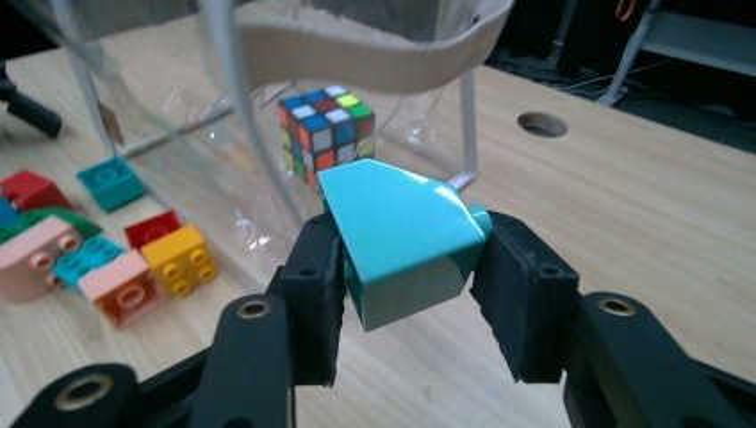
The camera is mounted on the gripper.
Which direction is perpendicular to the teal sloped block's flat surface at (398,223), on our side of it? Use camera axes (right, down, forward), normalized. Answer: [-0.01, -0.63, -0.77]
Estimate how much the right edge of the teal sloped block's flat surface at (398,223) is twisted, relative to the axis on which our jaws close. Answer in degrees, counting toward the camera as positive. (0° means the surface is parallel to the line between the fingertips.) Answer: 1
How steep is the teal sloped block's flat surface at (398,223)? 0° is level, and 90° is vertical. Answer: 7 degrees
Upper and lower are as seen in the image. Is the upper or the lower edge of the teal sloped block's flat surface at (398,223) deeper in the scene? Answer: upper
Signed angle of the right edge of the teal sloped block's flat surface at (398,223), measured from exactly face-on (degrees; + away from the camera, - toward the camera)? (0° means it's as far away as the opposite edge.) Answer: 2
